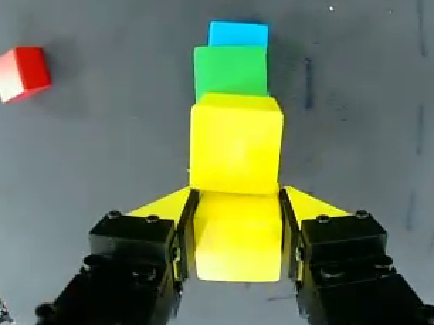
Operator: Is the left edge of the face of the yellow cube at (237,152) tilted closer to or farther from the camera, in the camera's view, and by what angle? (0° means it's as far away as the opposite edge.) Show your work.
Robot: Normal (right, down, forward): x=-0.12, y=0.36, z=-0.93
Result: 3° farther from the camera.
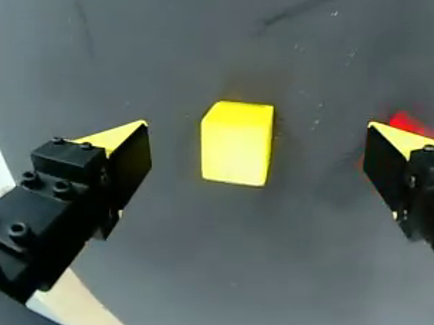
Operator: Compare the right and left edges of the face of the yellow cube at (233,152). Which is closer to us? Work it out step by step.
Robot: Normal (right, down, forward): x=-0.23, y=0.40, z=-0.89
Result: The right edge.
